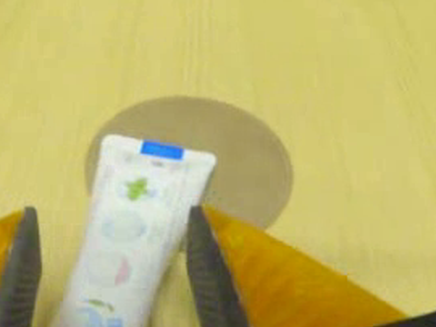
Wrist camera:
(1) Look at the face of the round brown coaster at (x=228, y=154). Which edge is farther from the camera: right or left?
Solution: The right edge.
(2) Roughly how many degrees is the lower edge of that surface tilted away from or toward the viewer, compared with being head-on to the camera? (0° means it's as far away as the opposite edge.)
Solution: Toward the viewer by 37 degrees.
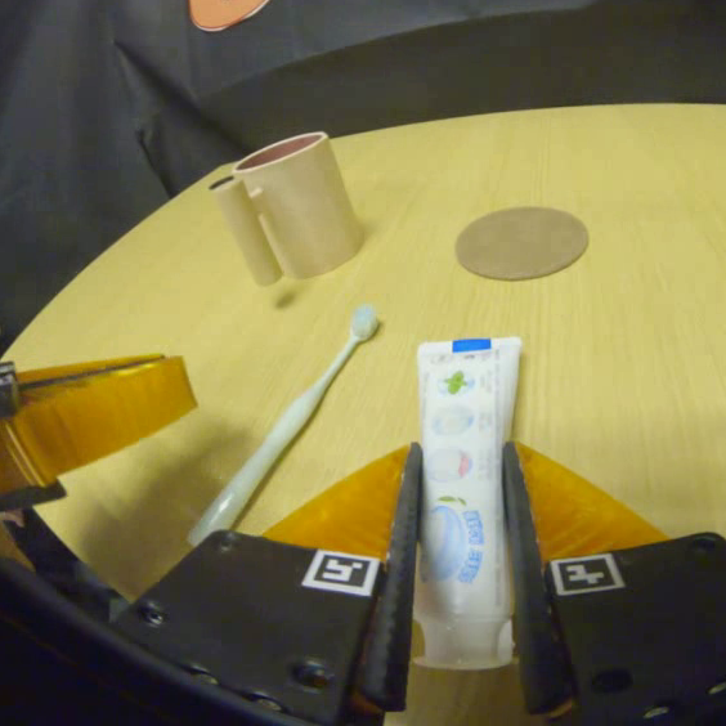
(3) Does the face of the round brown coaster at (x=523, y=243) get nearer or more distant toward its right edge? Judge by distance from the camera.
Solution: Nearer.
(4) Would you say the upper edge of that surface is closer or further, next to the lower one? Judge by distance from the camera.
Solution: Further.
